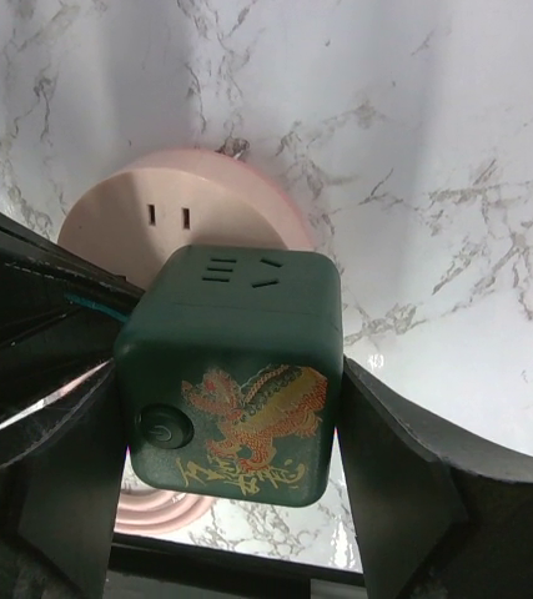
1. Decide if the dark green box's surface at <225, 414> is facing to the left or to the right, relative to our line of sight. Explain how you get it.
Normal (right, down, forward): [-0.10, 0.41, -0.91]
Result: to the left
